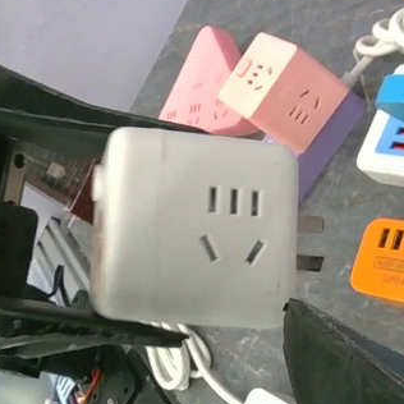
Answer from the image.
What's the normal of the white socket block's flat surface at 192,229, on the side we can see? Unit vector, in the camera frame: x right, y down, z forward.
(0.26, -0.19, -0.95)
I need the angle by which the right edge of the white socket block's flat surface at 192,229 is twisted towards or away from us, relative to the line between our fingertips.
away by 9°
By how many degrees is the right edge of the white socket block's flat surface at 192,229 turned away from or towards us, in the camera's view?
away by 14°
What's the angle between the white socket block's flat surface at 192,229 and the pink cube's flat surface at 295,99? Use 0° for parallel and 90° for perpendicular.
39°
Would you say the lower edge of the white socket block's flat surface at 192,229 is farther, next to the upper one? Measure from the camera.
nope
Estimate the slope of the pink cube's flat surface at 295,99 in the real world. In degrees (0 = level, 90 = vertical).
89°
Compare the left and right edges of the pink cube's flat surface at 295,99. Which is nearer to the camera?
left
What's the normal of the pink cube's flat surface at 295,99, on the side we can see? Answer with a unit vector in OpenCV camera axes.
(0.37, 0.45, -0.81)
